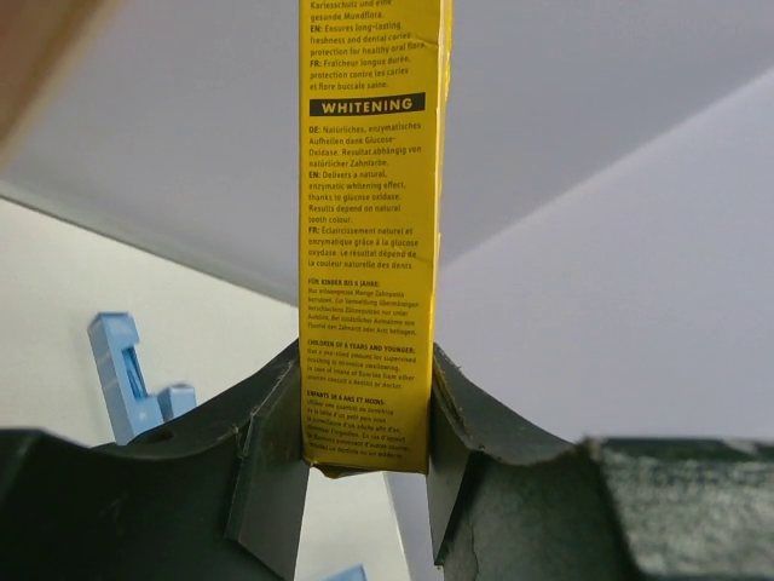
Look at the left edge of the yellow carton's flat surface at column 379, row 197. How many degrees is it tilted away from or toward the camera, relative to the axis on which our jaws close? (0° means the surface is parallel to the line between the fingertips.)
13° away from the camera
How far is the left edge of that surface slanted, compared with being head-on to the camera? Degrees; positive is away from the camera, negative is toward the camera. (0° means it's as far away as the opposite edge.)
14
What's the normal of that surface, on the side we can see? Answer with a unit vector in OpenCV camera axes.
[-0.23, 0.14, -0.96]
